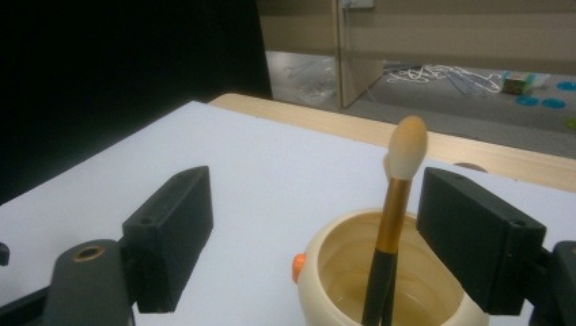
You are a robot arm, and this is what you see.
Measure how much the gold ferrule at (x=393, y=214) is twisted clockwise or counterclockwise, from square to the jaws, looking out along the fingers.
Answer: CW by 8 degrees.
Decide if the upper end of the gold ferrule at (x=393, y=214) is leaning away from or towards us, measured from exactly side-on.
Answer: Towards.
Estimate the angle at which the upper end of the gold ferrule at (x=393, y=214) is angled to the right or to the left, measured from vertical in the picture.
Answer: Right by 12 degrees.
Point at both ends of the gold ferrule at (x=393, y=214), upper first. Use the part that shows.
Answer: (x=401, y=178) and (x=385, y=252)
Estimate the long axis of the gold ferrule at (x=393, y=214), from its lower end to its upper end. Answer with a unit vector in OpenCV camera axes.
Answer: x=0.14, y=-0.98, z=-0.15
